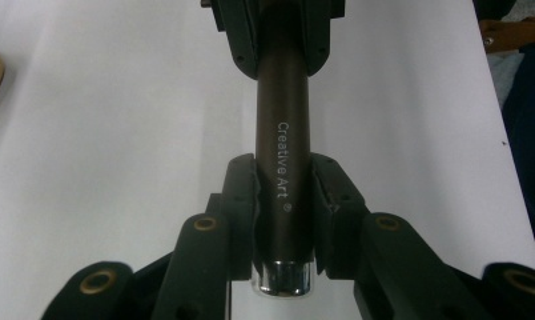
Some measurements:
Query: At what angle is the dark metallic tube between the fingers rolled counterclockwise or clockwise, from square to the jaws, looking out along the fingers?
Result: 1° clockwise
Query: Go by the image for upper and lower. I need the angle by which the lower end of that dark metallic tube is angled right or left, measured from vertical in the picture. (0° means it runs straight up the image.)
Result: 0°
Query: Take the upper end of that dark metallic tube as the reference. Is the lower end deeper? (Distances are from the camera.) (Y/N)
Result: N
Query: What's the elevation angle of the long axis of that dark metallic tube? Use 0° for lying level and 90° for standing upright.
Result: 10°
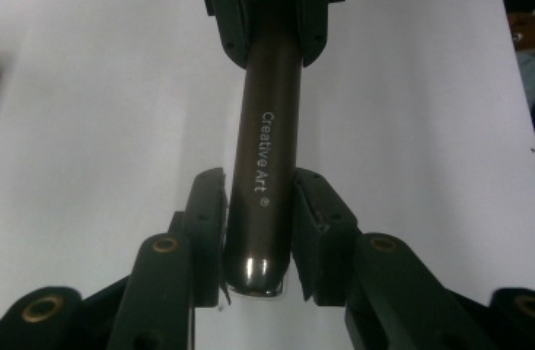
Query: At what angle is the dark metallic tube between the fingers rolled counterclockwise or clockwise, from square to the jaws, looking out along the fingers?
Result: 7° clockwise
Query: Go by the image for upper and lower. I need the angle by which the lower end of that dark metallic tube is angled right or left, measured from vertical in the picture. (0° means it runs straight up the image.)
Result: 6° left
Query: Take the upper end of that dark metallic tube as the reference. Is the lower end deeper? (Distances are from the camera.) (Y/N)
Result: N
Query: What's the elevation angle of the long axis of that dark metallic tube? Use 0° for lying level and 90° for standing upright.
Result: 11°
